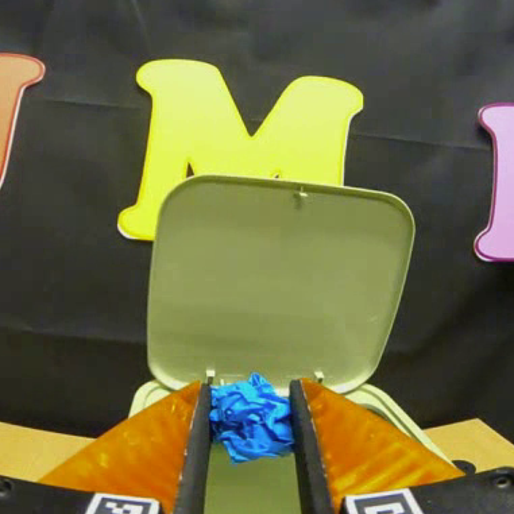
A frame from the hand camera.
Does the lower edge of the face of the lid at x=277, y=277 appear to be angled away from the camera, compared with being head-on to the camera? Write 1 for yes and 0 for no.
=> 1
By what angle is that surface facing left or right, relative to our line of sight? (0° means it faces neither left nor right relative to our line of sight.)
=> 5° right
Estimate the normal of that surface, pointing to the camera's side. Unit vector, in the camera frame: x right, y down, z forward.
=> [0.03, 0.37, -0.93]
